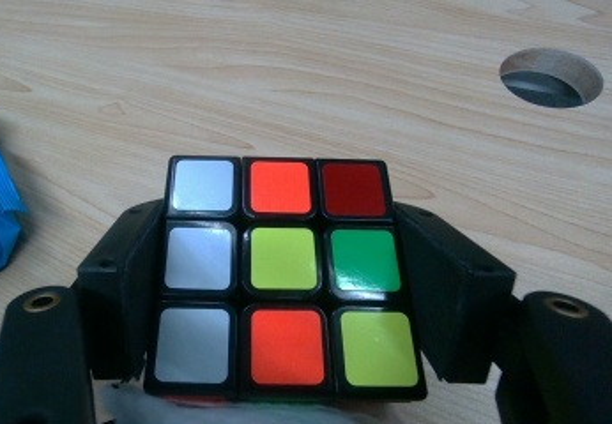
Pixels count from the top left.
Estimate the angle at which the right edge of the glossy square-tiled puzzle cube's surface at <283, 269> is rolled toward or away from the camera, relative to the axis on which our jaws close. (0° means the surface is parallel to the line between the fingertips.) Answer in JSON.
{"direction": "toward", "degrees": 1}
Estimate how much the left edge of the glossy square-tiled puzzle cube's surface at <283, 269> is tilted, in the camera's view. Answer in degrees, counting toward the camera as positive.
6
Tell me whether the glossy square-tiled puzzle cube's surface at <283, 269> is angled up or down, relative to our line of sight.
Up.
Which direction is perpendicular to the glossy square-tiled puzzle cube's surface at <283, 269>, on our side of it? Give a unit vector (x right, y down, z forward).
(0.15, -0.45, -0.88)
